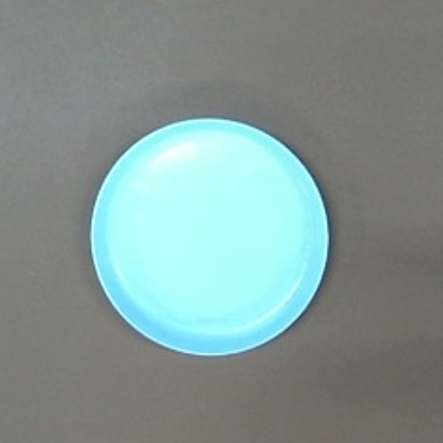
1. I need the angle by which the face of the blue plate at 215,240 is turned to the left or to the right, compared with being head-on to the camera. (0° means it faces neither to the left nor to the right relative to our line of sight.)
left by 5 deg
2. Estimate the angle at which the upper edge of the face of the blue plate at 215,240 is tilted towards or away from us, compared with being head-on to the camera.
towards by 7 deg
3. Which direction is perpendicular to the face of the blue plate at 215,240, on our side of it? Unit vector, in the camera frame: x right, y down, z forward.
(-0.07, 0.09, -0.99)
